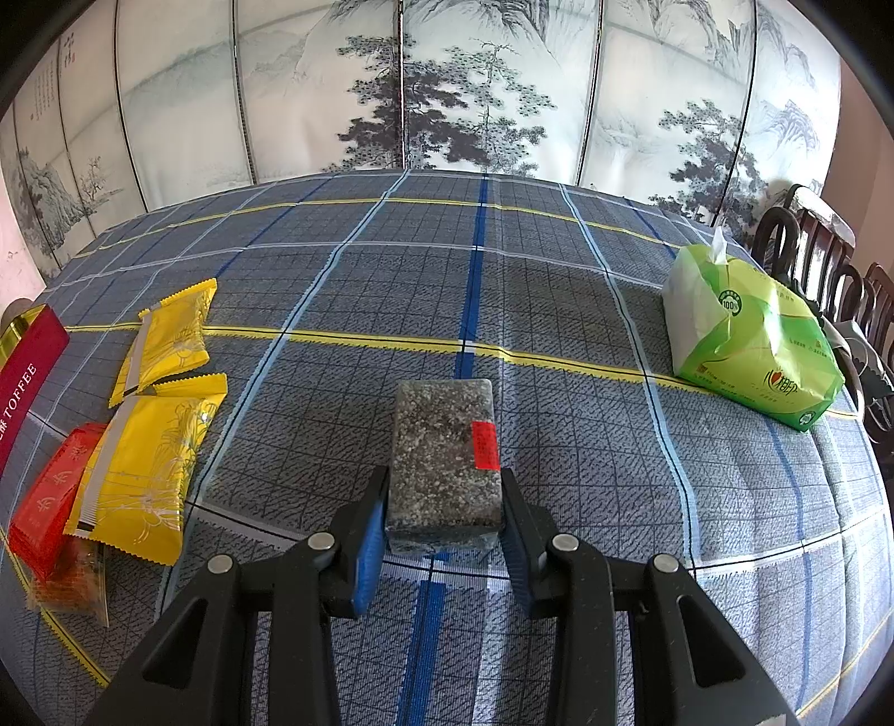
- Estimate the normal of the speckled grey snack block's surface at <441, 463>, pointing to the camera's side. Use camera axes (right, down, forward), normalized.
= x=-0.02, y=-0.68, z=-0.74
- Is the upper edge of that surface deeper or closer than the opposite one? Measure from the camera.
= Deeper
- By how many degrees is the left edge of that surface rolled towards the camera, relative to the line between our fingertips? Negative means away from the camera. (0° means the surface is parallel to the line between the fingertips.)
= -2
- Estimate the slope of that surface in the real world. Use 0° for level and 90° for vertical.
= 3 degrees
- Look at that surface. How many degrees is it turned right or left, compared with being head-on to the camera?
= 2 degrees left
